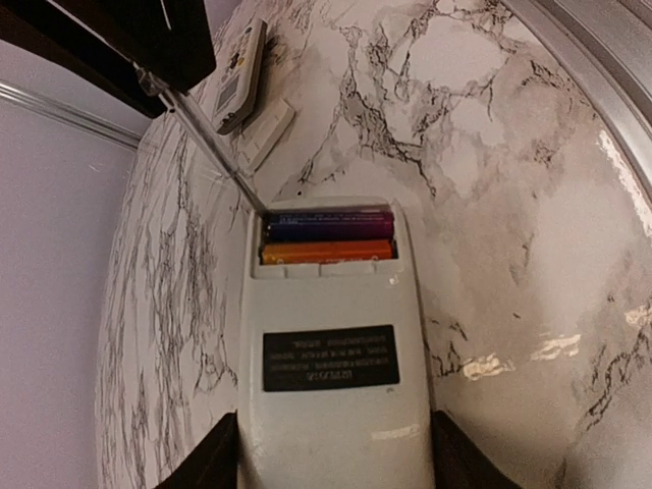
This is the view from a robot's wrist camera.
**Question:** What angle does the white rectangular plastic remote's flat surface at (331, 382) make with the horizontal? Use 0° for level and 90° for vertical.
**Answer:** 43 deg

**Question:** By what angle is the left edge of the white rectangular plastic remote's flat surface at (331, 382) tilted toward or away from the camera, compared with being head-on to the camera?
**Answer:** Away from the camera by 2 deg

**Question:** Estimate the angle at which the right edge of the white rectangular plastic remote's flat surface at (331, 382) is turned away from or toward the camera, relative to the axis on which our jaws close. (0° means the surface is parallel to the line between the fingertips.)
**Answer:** 0 deg

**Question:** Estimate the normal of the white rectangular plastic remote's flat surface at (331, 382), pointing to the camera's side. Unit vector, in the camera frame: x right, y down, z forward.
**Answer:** x=-0.04, y=-0.51, z=-0.86

